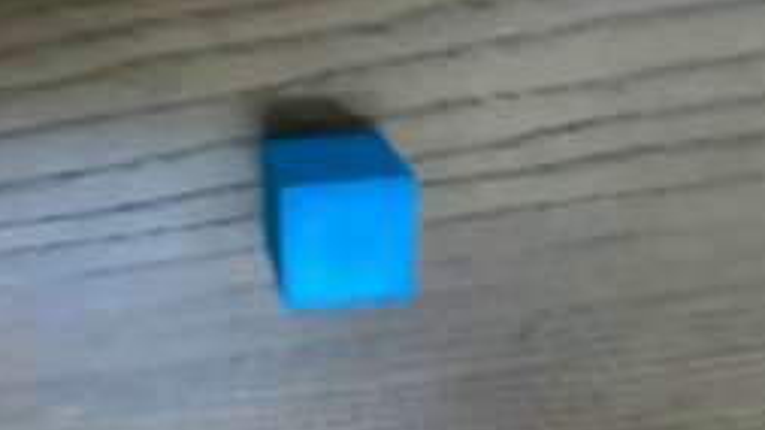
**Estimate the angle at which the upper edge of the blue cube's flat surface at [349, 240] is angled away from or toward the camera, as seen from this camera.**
toward the camera by 21 degrees

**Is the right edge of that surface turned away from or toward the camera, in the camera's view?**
away from the camera

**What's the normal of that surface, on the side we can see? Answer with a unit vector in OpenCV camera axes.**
(0.24, 0.33, -0.91)

